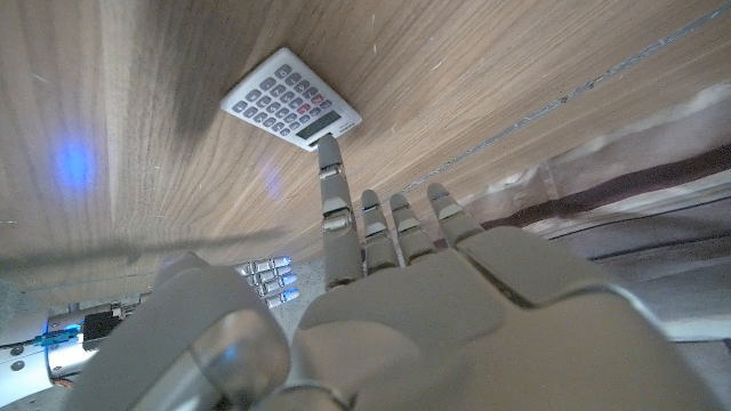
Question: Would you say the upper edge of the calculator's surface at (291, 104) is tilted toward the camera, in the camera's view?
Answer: yes

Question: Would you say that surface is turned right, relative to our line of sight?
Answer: yes

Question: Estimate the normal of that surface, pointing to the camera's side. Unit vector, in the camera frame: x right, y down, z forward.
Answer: [0.25, 0.93, -0.27]

